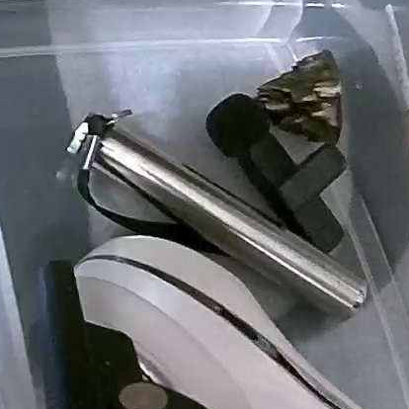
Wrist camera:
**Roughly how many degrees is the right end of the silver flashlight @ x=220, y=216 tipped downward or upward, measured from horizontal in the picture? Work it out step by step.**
Ends: right x=361, y=306; left x=77, y=126
Result: 32 degrees down

